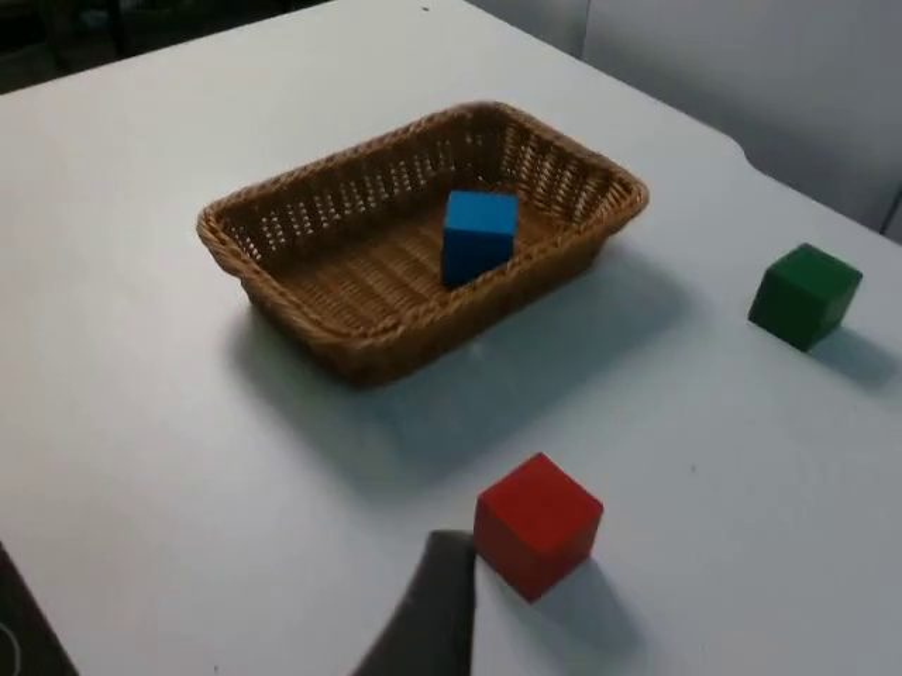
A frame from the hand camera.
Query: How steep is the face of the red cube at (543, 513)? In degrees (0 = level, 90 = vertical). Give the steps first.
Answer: Normal (right, down, forward): [0.05, -0.72, -0.69]
Up: [0.05, -0.73, -0.68]
Result: 1°
